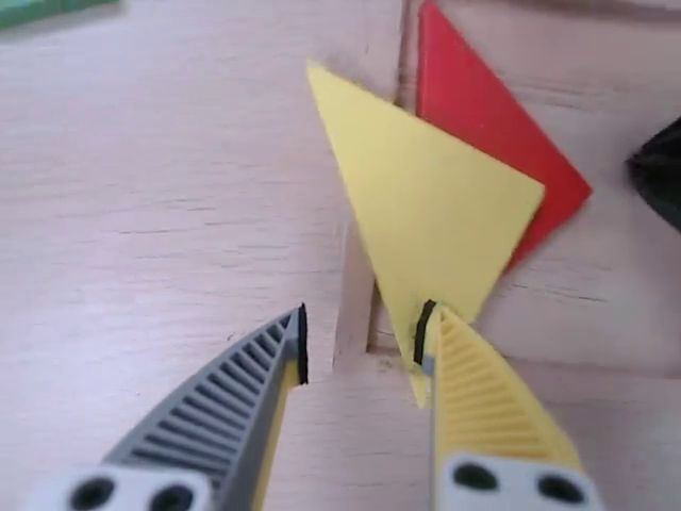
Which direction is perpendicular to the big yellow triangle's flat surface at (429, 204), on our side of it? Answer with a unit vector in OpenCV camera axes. x=0.04, y=0.14, z=-0.99
